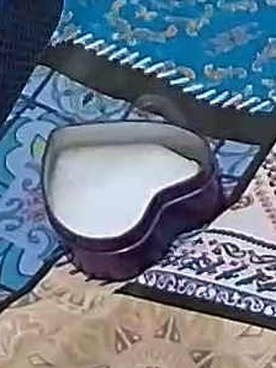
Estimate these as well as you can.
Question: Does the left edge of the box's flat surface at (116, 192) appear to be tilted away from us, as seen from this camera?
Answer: Yep

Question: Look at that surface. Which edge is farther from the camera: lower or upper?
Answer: Upper

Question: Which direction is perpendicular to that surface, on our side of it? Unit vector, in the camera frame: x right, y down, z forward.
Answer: (-0.18, -0.74, -0.65)

